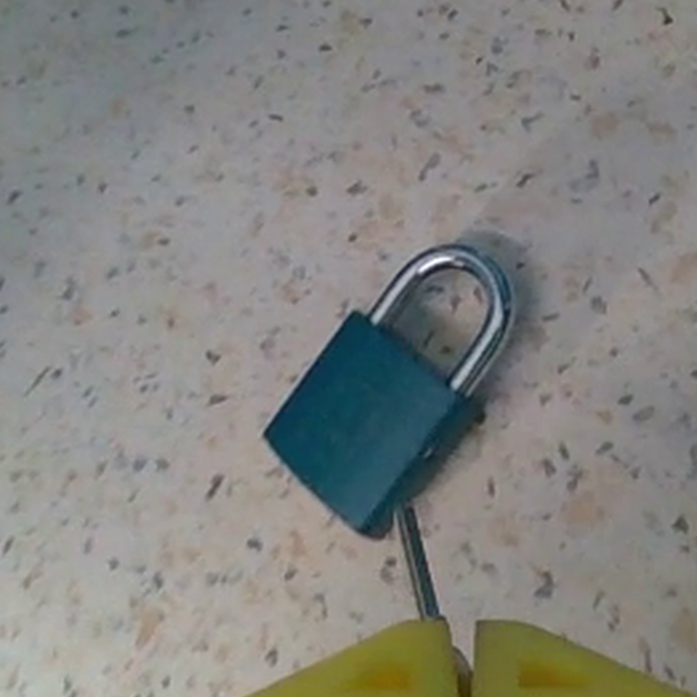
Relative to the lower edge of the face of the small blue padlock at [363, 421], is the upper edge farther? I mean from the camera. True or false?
true

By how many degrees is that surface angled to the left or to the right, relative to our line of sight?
left by 31°

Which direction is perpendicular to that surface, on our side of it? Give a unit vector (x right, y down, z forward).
(-0.51, -0.23, -0.83)

